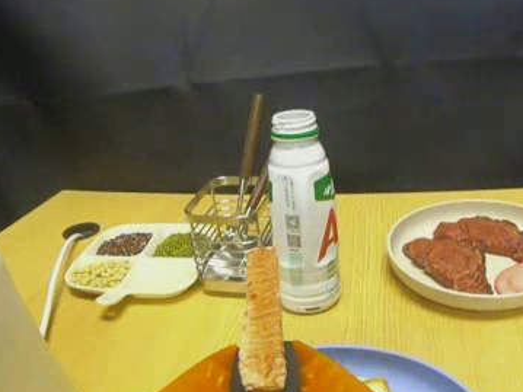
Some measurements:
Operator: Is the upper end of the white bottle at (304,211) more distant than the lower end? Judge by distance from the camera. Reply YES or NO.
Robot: NO
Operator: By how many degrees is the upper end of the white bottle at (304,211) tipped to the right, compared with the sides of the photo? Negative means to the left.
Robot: -7
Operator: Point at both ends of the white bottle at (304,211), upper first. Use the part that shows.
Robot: (291,110) and (315,312)
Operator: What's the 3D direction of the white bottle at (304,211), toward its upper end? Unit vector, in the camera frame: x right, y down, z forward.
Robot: x=-0.12, y=-0.96, z=-0.27
